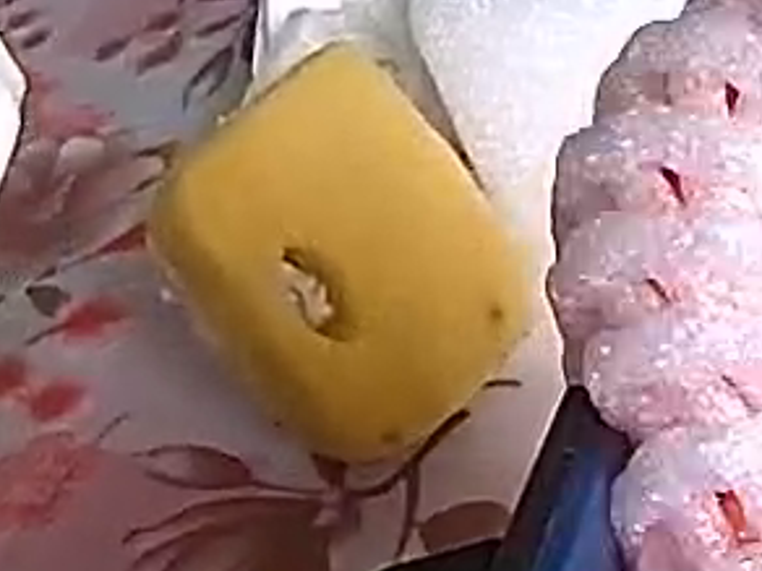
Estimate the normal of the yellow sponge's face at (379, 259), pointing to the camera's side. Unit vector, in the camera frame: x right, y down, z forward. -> x=0.41, y=0.06, z=-0.91
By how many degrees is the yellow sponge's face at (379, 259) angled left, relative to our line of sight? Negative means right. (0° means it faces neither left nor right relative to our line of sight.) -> -24
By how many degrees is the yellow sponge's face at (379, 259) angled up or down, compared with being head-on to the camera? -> Down by 3°.
